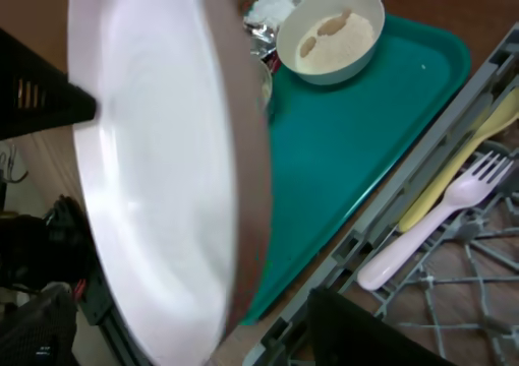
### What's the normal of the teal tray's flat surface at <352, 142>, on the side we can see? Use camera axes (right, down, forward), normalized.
(-0.36, -0.27, -0.89)

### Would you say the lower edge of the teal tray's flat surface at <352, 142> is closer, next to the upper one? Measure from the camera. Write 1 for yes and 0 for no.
1

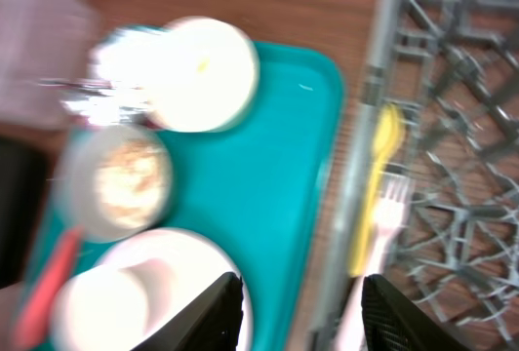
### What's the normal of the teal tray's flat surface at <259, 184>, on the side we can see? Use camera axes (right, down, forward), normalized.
(-0.31, -0.12, -0.94)

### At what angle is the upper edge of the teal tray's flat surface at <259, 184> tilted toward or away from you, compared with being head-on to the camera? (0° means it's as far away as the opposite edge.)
Away by 5 degrees

